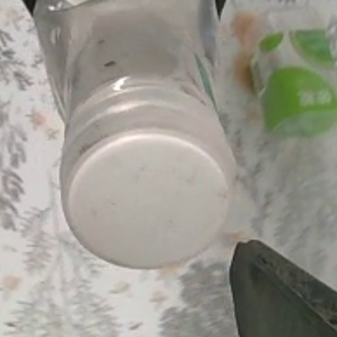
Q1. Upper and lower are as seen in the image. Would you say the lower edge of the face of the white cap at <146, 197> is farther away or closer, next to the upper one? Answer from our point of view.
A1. Farther away.

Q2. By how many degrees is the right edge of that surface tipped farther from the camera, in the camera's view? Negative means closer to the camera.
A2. 5

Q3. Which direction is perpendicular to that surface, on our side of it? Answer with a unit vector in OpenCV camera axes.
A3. [0.10, 0.49, -0.87]

